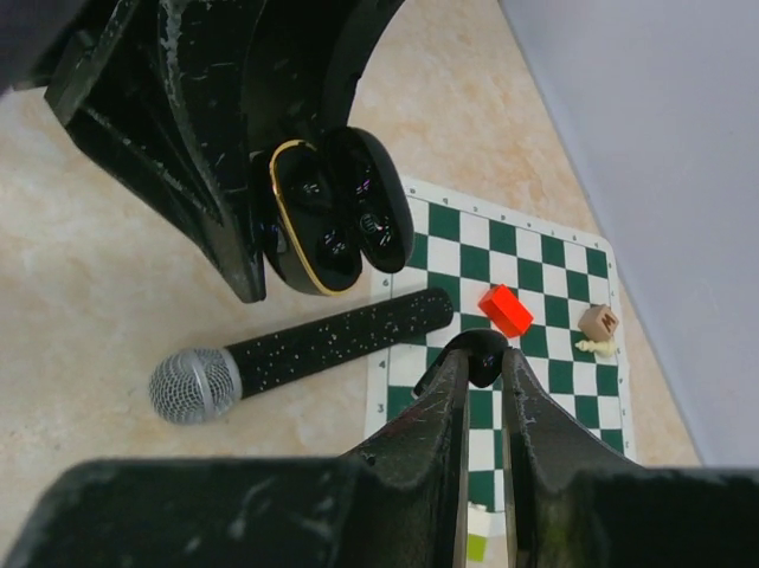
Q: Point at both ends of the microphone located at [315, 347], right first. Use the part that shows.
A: [451, 301] and [151, 402]
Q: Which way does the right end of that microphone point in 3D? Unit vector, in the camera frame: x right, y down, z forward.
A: (0.82, -0.22, 0.53)
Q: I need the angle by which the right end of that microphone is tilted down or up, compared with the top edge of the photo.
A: Up by 19°
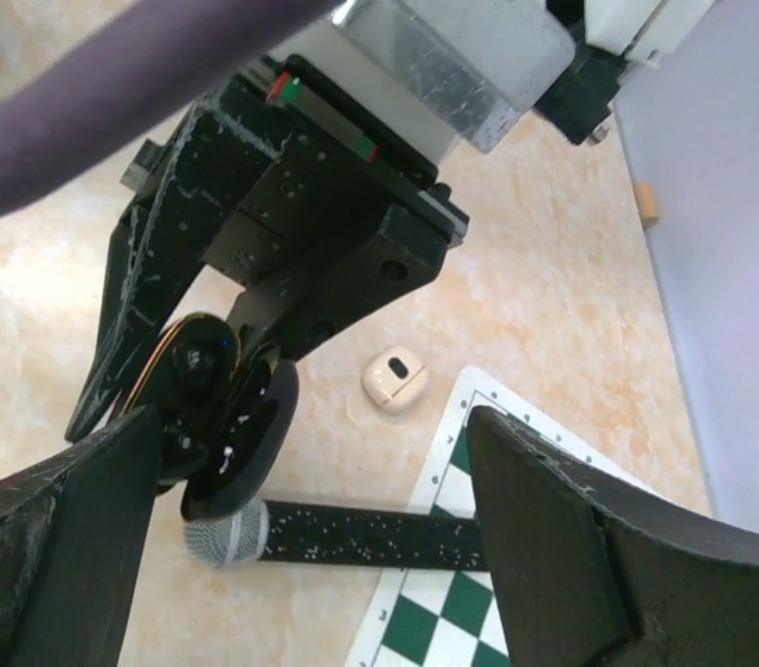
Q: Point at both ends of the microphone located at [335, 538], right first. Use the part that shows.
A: [487, 545] and [184, 530]
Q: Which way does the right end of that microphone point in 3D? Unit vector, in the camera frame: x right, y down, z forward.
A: (0.85, 0.19, 0.49)
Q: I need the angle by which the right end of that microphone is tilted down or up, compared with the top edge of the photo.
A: Down by 3°
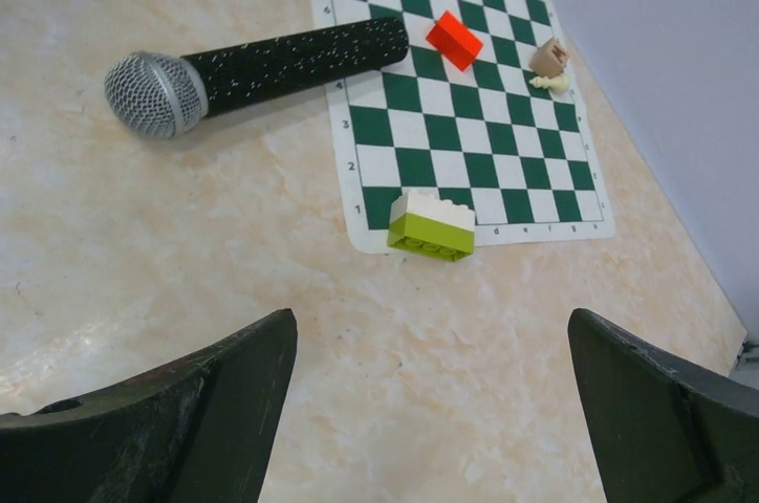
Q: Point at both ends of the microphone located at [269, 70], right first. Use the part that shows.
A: [407, 35] and [112, 110]
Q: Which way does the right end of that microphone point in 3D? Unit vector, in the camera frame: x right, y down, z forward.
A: (0.70, -0.47, 0.54)
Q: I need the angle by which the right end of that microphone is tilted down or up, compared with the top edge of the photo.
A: Up by 14°
